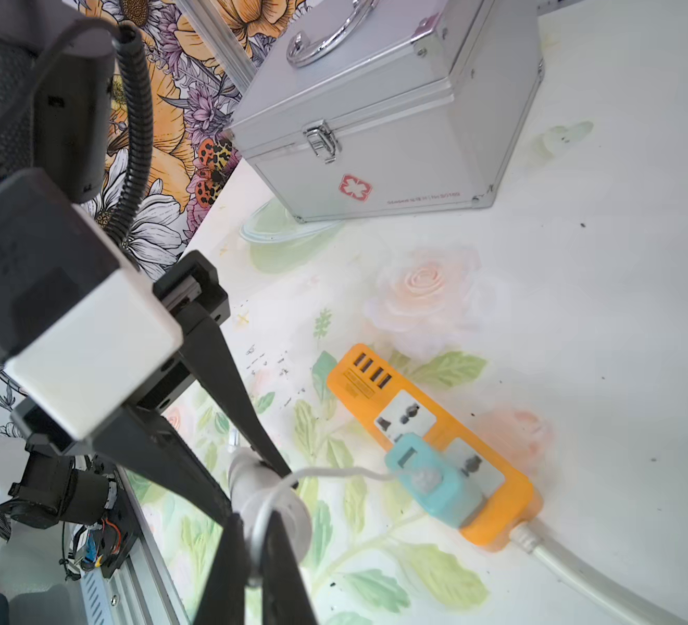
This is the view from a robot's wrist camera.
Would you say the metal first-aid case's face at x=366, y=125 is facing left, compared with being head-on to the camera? yes
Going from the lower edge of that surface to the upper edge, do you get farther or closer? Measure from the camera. closer
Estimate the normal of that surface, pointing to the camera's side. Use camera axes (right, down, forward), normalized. x=-0.41, y=0.84, z=-0.36
